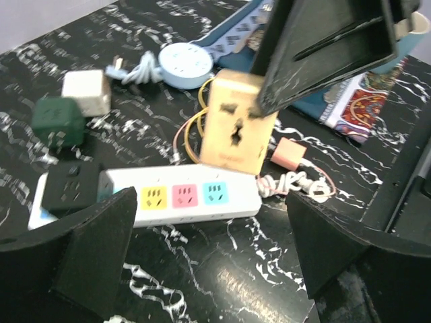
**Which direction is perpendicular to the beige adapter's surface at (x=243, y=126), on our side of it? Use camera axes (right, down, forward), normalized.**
x=-0.14, y=0.49, z=-0.86

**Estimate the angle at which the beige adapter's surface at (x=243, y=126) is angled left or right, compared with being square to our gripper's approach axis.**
8 degrees left

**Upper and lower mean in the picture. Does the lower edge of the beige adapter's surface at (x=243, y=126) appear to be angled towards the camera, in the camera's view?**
nope

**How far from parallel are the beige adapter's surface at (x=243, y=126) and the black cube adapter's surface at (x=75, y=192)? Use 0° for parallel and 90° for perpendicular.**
61 degrees

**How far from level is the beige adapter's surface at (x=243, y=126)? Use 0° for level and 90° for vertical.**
61 degrees

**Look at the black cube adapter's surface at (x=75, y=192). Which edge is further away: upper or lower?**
upper

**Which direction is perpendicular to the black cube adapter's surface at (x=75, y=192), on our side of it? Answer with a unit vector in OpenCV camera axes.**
x=0.07, y=-0.50, z=-0.86

